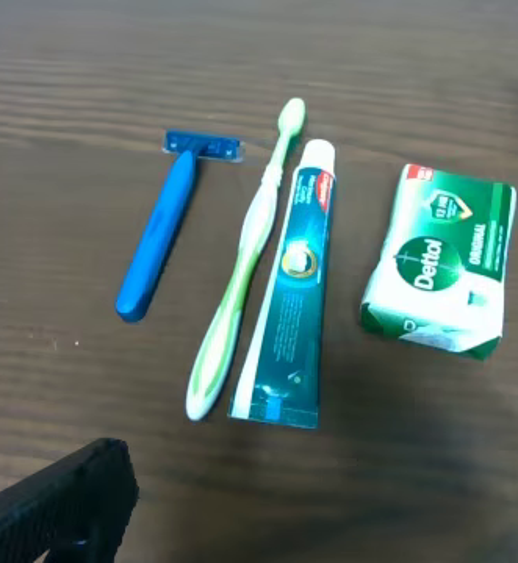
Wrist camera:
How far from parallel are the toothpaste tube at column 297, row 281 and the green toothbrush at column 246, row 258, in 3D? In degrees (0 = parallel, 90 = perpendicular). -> 5 degrees
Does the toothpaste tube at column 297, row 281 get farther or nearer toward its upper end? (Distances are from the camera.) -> farther
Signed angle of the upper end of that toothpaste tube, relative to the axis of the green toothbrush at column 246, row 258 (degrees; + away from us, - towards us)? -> -3
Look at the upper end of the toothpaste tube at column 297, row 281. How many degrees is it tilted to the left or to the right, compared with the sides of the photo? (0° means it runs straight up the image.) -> 10 degrees to the right
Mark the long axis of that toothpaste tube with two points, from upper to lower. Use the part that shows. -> column 323, row 140 and column 272, row 423
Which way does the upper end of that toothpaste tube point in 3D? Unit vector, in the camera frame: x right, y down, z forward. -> [0.19, -0.87, 0.45]
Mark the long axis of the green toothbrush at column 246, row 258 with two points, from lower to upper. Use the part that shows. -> column 195, row 420 and column 297, row 97
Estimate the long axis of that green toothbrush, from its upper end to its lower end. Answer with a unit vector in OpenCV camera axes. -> [-0.24, 0.84, -0.49]
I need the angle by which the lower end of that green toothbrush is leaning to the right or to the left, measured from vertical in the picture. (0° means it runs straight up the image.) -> 18 degrees to the left
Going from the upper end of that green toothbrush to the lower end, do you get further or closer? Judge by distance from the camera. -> closer
